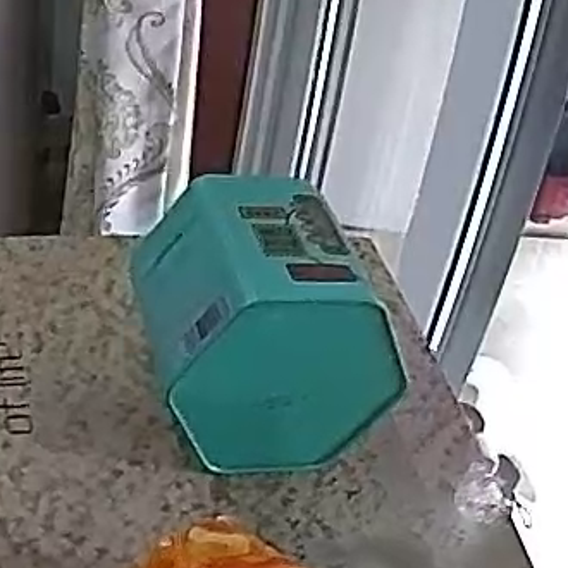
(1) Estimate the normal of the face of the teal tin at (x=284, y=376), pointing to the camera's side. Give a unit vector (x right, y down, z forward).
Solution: (0.31, 0.61, -0.73)
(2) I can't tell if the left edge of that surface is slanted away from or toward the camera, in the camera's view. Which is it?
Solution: Toward
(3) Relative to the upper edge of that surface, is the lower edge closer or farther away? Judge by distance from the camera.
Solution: Farther away
